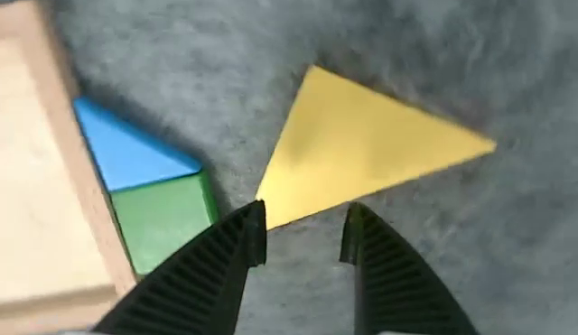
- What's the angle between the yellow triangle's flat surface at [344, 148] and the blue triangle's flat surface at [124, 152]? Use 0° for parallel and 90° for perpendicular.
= 1°.
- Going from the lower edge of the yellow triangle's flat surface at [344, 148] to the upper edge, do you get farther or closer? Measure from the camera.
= Closer.
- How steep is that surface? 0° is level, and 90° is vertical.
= 1°.
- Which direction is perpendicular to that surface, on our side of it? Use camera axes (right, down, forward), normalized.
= [-0.06, 0.34, -0.94]
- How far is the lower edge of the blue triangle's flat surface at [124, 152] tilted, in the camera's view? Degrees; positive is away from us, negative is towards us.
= 19
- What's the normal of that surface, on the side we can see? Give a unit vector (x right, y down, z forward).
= [-0.04, 0.34, -0.94]
